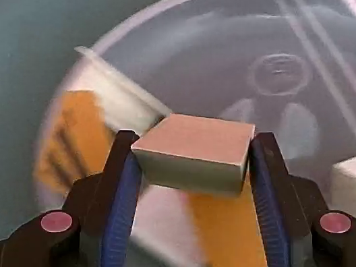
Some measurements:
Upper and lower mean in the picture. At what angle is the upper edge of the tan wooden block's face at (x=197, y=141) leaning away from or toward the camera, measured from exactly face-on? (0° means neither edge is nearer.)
59° away

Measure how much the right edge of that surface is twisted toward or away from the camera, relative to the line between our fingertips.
2° away

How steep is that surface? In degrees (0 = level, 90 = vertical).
25°

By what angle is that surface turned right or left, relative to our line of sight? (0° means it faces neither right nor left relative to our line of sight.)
6° right

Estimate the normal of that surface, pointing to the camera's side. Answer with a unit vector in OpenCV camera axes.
(0.03, -0.86, -0.51)

